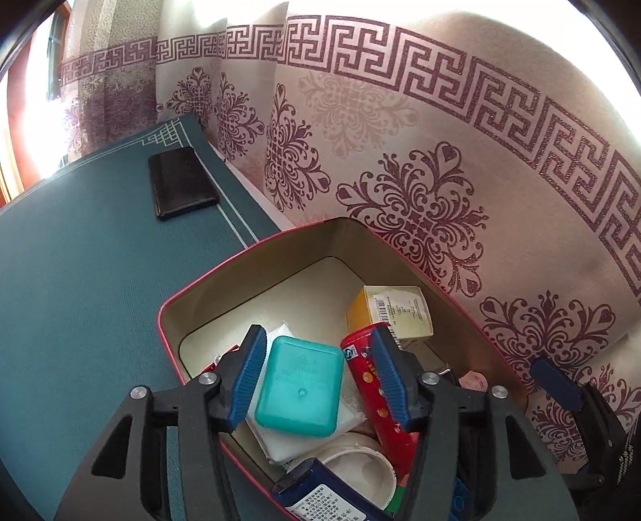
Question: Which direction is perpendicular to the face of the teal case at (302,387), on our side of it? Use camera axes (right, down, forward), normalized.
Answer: [0.21, -0.60, -0.77]

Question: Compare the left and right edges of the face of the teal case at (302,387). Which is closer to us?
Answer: the left edge

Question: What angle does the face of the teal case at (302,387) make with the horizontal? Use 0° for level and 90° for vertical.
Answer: 3°

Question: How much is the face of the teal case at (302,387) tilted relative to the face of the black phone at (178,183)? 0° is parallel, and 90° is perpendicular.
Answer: 2°

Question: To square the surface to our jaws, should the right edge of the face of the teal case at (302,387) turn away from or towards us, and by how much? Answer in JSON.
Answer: {"turn": "towards", "degrees": 11}

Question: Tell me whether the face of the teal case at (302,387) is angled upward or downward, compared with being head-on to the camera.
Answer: up

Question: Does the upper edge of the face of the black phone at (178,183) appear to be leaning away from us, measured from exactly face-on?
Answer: yes

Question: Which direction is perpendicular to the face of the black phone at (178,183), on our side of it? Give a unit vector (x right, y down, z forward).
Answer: [0.24, -0.62, -0.74]

